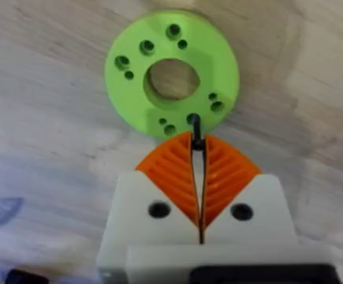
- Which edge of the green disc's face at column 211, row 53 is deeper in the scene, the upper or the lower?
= the lower edge
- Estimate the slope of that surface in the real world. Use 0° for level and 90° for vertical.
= 0°
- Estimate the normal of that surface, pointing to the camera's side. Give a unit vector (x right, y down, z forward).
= (-0.06, 0.55, -0.84)
